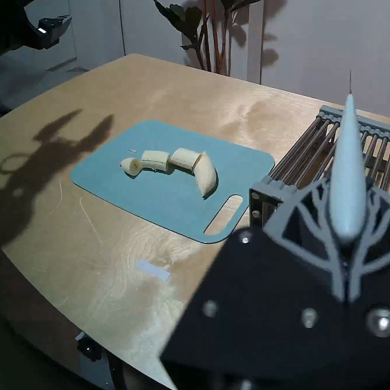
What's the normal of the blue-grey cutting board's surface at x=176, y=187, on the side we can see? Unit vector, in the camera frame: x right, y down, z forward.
(-0.13, -0.69, -0.71)

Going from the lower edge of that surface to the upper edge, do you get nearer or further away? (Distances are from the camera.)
Further away.

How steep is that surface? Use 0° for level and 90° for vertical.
0 deg.

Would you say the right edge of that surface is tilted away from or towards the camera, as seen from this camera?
Towards the camera.

